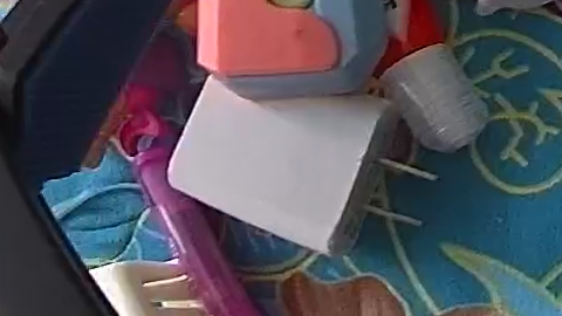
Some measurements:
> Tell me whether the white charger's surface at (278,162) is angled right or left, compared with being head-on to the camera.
left
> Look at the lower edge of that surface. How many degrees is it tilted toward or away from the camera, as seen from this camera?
toward the camera by 5 degrees
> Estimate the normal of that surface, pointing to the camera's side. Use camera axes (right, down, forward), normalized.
(-0.30, -0.09, -0.95)
